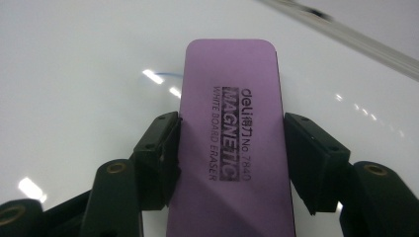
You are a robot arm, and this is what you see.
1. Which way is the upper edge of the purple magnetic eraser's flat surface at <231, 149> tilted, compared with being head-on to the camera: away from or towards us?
Away
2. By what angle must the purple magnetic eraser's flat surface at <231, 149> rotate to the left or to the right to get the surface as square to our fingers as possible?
Turn it right by 4 degrees
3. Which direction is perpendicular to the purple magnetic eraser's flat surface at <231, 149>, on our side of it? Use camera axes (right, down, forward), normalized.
[-0.05, -0.36, -0.93]
